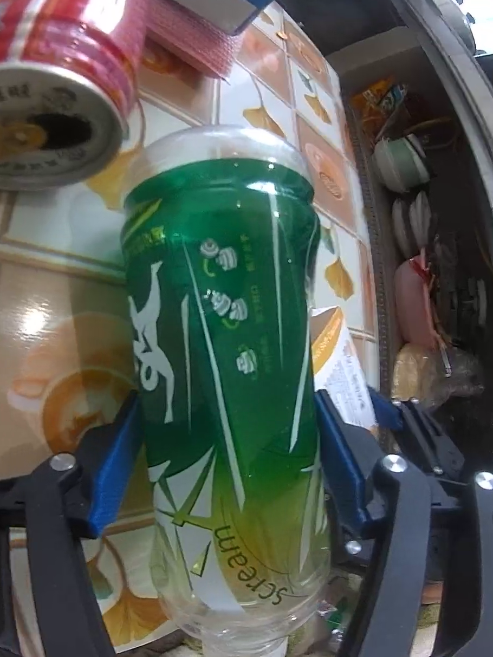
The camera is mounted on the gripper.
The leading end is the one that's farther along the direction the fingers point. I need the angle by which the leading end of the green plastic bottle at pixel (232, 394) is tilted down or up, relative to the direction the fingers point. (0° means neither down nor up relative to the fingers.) 71° up
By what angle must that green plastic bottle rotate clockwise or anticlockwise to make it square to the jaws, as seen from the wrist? turn it 6° clockwise
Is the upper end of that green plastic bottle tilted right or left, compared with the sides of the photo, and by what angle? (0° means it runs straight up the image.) 5° left
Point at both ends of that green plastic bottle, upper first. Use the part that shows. (208, 126) and (254, 655)
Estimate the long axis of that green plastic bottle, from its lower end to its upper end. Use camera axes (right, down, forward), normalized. (-0.09, -1.00, 0.03)
